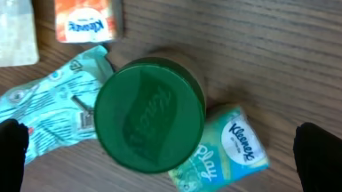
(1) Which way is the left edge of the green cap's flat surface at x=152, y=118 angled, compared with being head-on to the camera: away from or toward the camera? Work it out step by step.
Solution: Normal (right, down, forward): (-0.12, 0.21, -0.97)
Result: away
